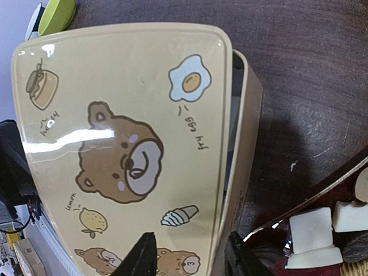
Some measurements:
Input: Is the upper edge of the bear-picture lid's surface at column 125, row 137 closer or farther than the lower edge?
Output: Closer.
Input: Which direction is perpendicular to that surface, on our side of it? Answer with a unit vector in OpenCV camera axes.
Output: x=0.05, y=0.28, z=-0.96
